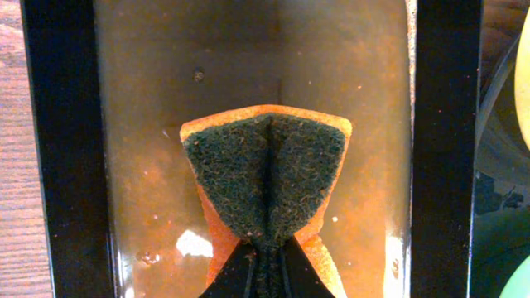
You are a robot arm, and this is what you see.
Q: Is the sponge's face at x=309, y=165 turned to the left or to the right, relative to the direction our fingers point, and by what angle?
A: 0°
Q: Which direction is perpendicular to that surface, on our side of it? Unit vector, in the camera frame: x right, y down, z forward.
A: x=-0.01, y=-0.04, z=-1.00
